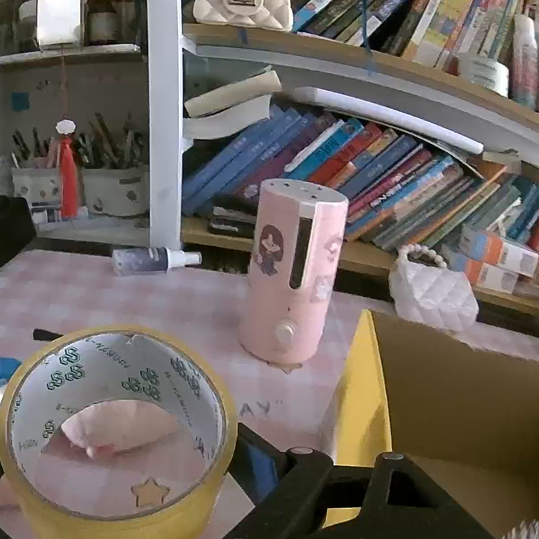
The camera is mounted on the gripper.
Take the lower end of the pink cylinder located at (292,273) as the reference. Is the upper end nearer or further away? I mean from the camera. Nearer.
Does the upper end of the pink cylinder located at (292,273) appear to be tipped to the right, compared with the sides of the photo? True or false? True.
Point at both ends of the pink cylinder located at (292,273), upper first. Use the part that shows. (309,182) and (270,362)
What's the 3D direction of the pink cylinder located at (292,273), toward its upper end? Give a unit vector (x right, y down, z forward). [0.18, -0.90, -0.39]
